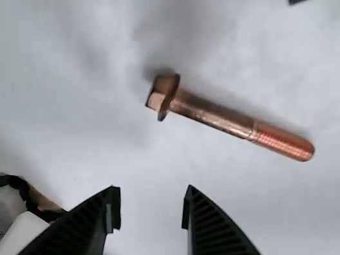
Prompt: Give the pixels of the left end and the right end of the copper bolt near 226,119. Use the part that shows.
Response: 150,89 and 312,155

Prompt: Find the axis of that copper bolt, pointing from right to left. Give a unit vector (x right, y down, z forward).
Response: (-0.92, -0.38, -0.10)

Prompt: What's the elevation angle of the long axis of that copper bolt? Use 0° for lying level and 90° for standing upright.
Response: 2°

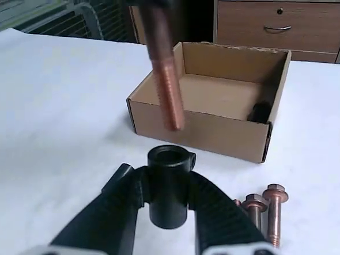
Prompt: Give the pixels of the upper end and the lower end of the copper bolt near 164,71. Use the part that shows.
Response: 151,3 and 176,130

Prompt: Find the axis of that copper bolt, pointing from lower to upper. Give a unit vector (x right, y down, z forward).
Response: (-0.19, -0.93, -0.32)

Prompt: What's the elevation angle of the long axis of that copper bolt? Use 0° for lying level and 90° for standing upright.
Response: 69°

